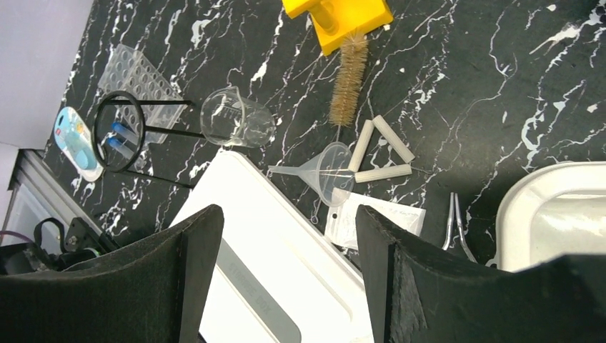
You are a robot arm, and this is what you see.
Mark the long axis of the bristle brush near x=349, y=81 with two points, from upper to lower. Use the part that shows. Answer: x=358, y=33 and x=340, y=126
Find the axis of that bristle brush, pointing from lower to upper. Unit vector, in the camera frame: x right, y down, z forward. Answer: x=0.17, y=-0.97, z=-0.16
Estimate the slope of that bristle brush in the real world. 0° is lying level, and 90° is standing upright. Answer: 5 degrees
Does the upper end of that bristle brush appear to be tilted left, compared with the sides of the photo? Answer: nope
